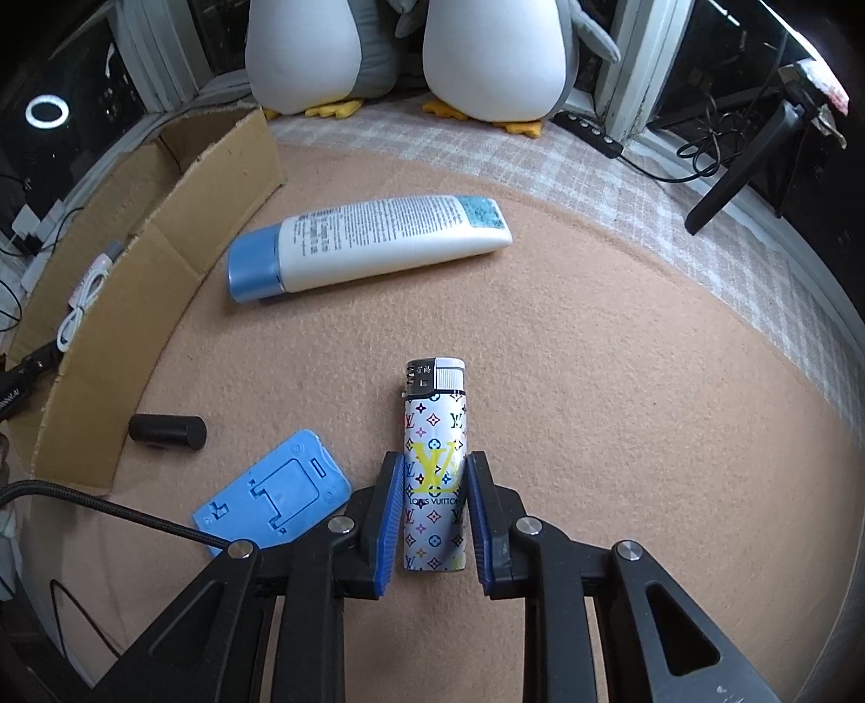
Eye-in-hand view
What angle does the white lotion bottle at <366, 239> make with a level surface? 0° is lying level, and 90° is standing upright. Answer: 3 deg.
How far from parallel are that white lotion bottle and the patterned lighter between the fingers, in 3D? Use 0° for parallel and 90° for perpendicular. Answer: 74 deg.
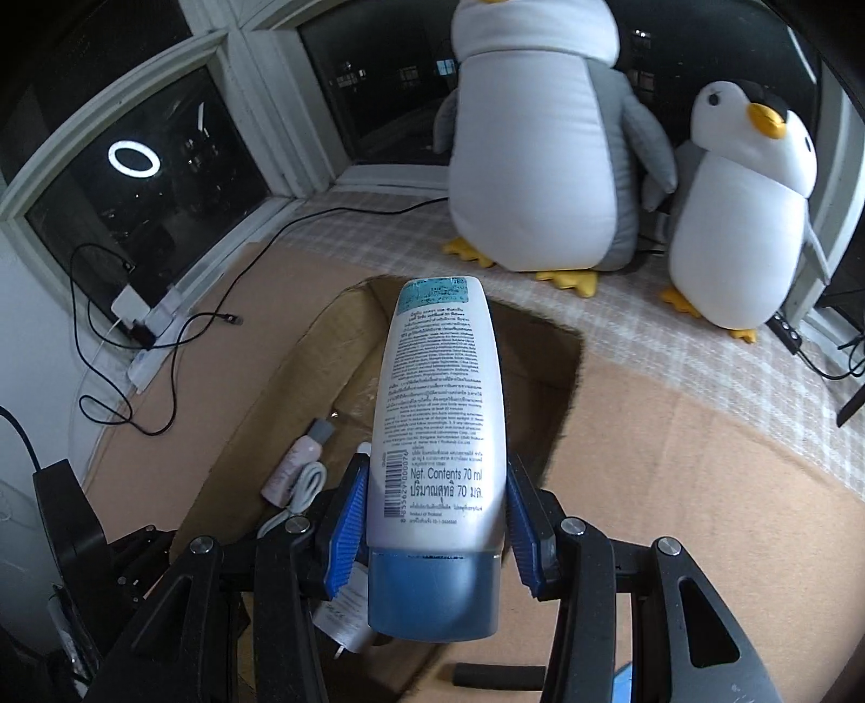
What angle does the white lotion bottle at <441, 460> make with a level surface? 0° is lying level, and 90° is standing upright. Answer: 5 deg.
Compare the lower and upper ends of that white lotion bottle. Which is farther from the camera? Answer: The upper end.
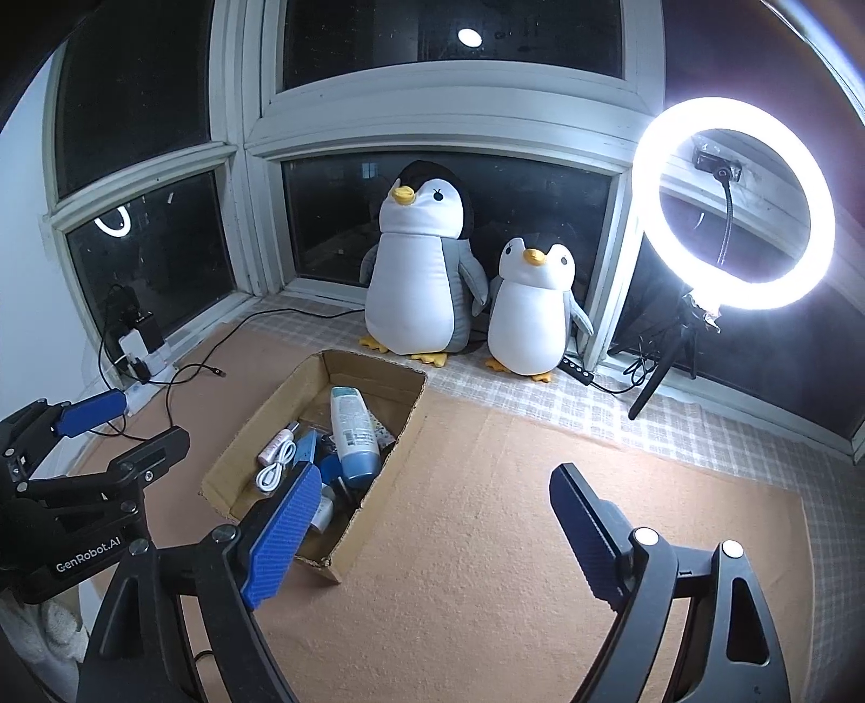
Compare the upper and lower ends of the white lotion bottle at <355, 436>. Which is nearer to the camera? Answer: The lower end.
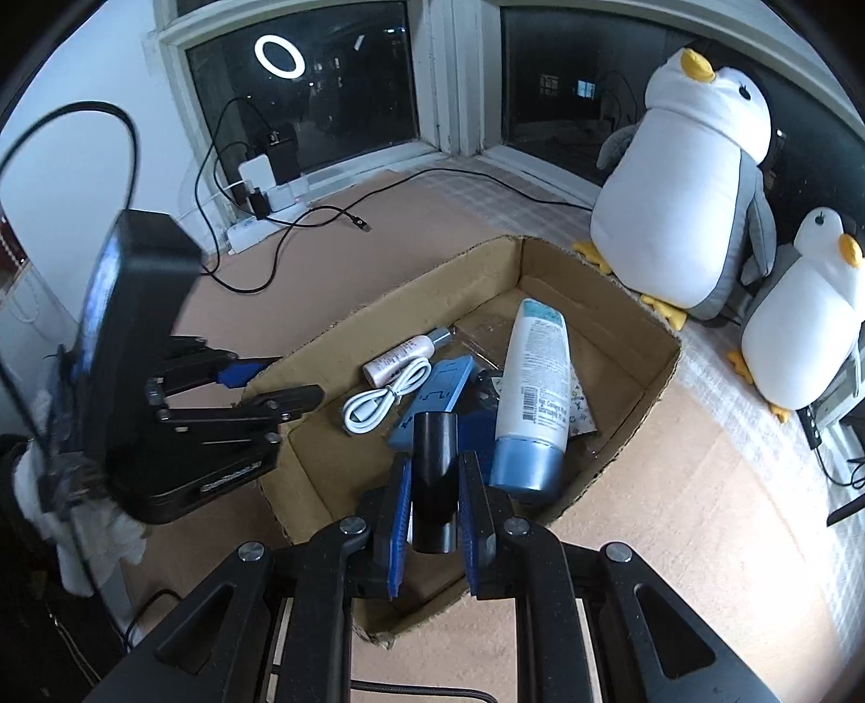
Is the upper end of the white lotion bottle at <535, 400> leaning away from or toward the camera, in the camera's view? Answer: Away from the camera.
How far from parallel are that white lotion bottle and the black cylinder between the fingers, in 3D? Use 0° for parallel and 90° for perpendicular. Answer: 21 deg.
